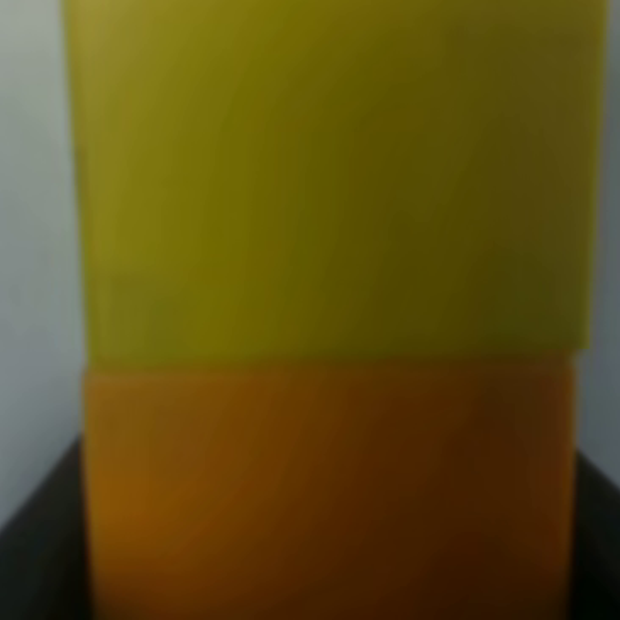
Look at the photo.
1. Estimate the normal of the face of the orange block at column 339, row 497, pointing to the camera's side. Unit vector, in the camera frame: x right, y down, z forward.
x=0.05, y=0.32, z=-0.95
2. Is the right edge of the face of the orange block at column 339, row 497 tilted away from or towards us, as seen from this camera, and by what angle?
5° away
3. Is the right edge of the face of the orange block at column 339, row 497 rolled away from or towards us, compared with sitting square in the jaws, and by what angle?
1° towards
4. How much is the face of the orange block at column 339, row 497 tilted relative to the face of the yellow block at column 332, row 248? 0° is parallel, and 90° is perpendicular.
2°
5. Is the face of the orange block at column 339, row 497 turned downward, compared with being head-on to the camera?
yes
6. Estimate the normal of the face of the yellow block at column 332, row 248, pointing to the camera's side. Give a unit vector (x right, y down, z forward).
x=0.06, y=0.35, z=-0.93
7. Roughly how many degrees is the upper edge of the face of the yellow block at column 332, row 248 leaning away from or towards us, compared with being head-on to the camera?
17° towards
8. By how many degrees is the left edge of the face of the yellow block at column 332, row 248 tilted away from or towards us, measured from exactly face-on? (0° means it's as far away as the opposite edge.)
5° towards
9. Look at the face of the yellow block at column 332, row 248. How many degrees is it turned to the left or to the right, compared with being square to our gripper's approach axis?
0°
